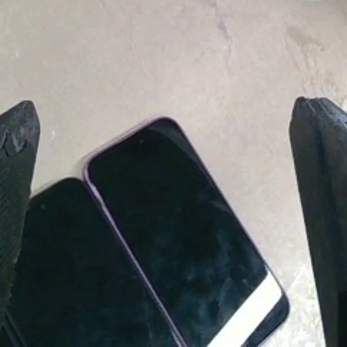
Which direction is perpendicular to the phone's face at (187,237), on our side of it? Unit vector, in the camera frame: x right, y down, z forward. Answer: (0.34, -0.23, -0.91)
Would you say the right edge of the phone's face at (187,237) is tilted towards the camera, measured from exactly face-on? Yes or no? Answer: No
